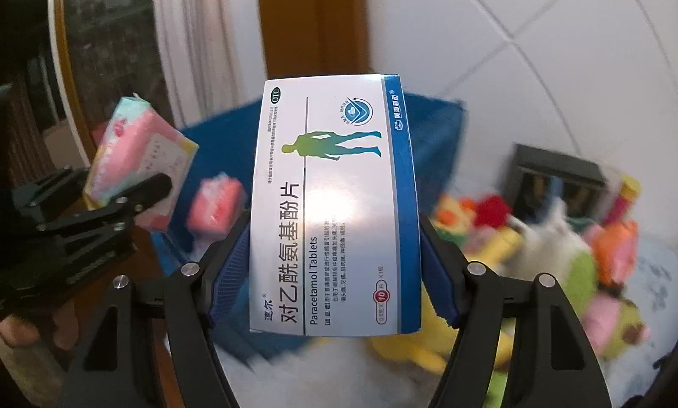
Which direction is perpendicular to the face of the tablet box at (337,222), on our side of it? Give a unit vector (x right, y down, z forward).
x=-0.07, y=-0.20, z=-0.98
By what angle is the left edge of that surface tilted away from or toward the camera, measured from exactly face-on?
Away by 4°.
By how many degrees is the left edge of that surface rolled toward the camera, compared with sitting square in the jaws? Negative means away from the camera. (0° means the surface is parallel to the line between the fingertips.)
-5
